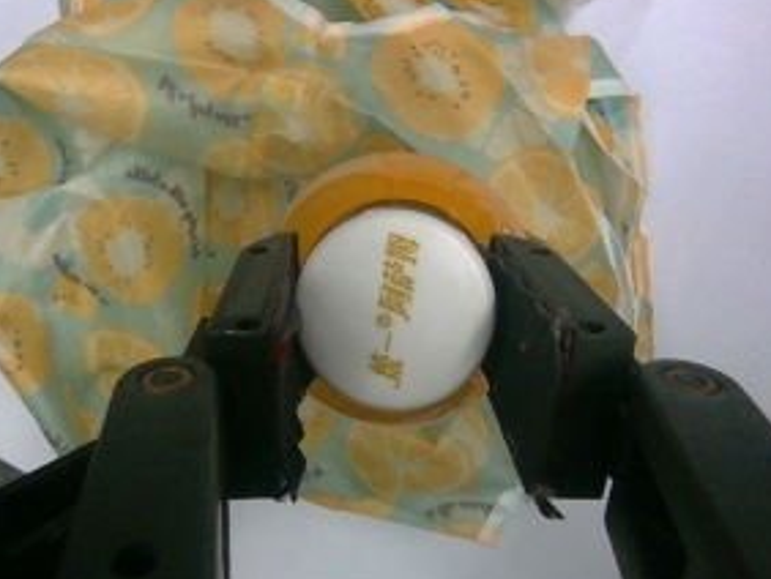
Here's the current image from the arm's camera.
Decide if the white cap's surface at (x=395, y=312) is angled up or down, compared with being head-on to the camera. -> down
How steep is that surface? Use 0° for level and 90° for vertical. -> 4 deg
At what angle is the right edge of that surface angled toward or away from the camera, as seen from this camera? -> 2 deg toward
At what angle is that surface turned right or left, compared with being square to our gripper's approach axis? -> 7 deg left
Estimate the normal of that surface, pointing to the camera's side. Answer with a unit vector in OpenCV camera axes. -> (-0.05, 0.14, -0.99)
